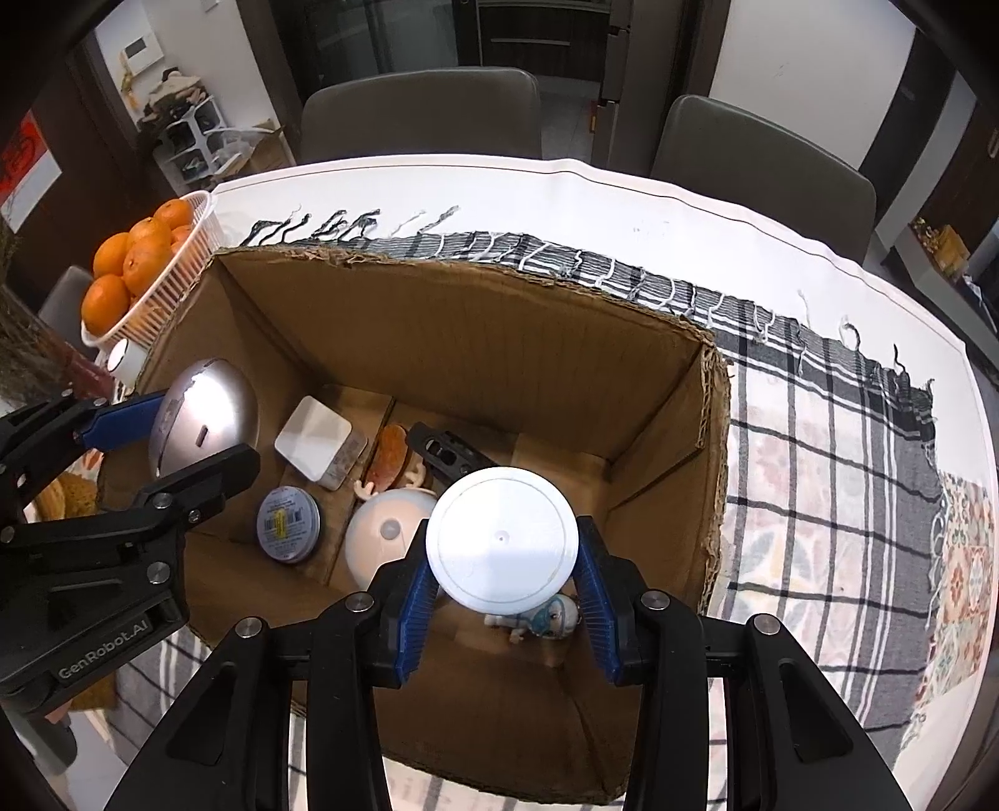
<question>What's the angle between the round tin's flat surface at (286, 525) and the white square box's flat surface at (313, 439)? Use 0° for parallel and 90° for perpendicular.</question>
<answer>8 degrees</answer>
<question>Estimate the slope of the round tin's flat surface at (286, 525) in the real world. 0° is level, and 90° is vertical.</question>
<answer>2 degrees</answer>
